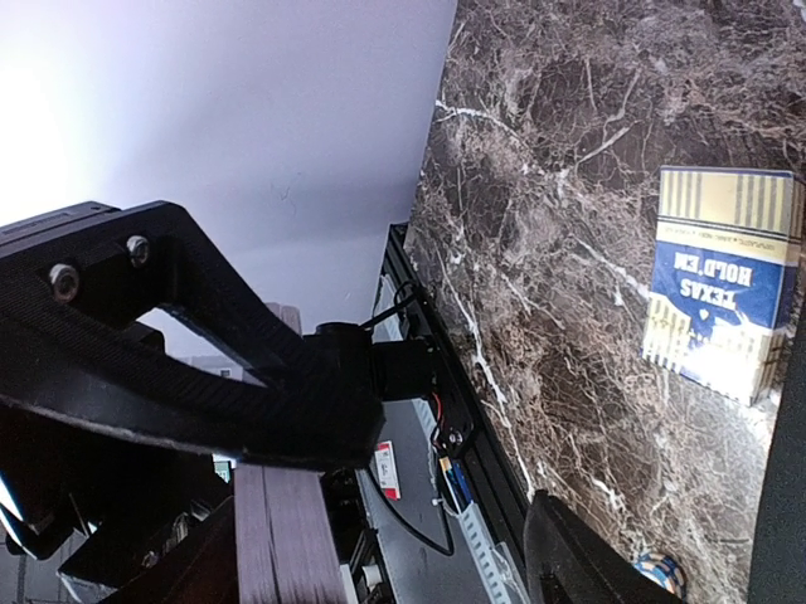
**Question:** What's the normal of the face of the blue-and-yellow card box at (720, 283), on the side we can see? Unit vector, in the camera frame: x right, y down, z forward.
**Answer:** x=-0.94, y=0.05, z=-0.34

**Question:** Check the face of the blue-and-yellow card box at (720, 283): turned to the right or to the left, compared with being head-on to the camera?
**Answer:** Left

